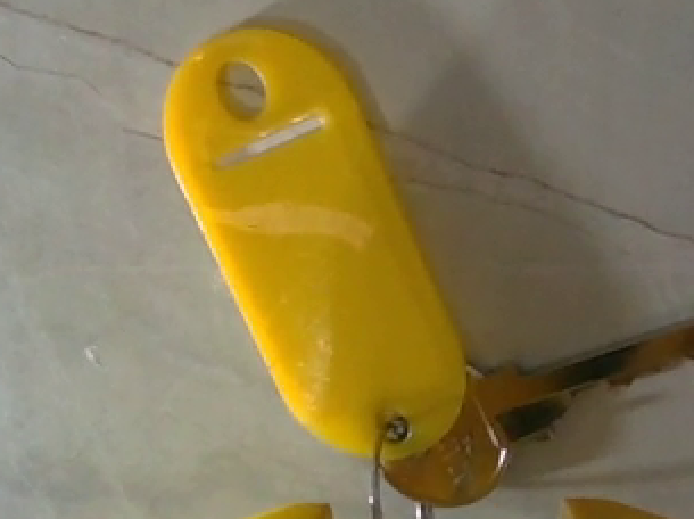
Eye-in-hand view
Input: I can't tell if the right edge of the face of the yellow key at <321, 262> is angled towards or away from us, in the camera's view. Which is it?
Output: Towards us
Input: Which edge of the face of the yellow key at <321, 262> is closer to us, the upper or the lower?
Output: The upper edge
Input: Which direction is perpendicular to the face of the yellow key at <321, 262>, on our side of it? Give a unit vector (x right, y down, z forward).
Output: [-0.28, 0.30, -0.91]
